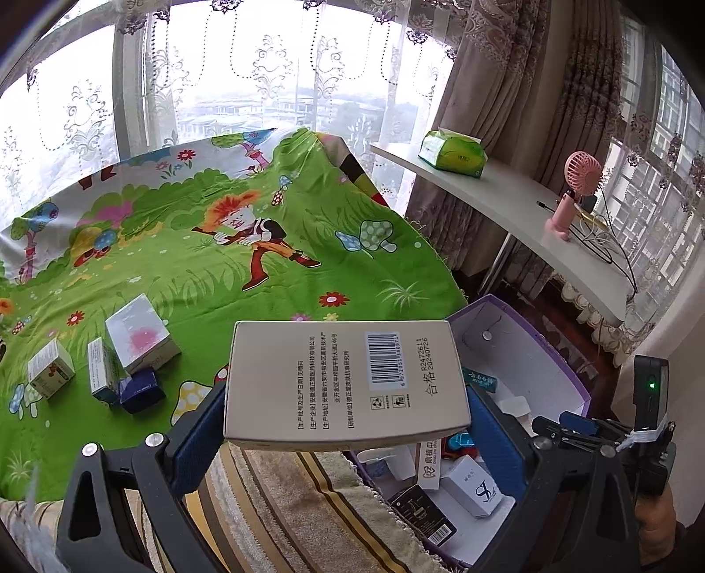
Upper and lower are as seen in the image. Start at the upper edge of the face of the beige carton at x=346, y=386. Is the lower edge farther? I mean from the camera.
no
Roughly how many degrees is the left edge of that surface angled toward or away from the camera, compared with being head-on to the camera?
6° toward
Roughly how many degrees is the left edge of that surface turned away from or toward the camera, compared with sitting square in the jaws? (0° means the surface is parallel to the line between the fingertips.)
5° toward
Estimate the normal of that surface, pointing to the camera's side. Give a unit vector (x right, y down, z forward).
x=0.11, y=-0.62, z=-0.77
